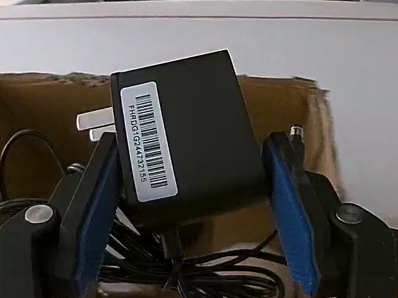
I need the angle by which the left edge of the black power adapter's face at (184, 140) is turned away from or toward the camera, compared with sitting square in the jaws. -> Away by 7 degrees
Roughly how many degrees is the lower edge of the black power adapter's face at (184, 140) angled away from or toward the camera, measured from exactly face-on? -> Toward by 24 degrees
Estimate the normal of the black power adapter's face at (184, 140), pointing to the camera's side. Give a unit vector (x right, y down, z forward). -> x=-0.10, y=-0.38, z=-0.92
